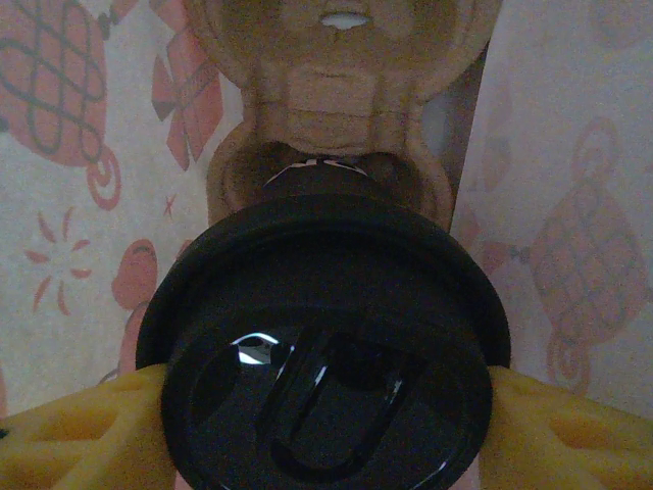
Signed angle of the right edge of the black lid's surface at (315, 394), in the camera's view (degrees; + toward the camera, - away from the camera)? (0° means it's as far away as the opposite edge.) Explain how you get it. Normal (right, down, forward): (0.03, 0.42, -0.91)
Result: -1
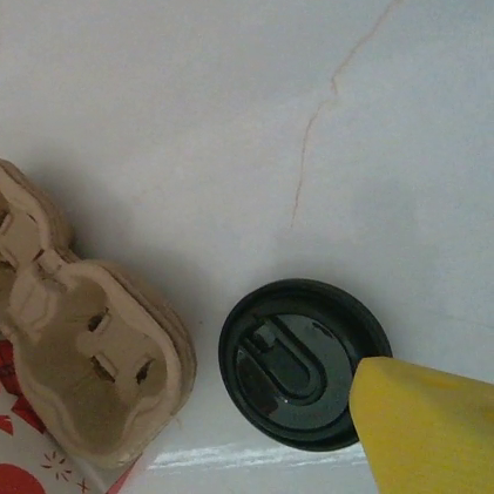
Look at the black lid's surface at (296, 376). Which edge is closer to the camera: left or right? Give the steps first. Normal (right, down, forward): (-0.33, 0.07, -0.94)
Result: The right edge.
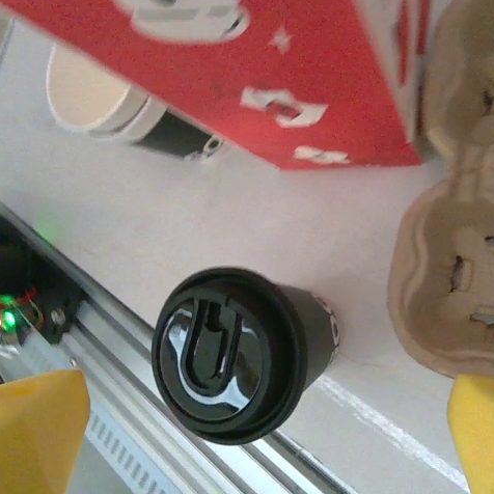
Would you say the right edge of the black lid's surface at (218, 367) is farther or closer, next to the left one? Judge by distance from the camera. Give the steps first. Normal (right, down, forward): (-0.48, -0.13, -0.87)
Result: Closer.
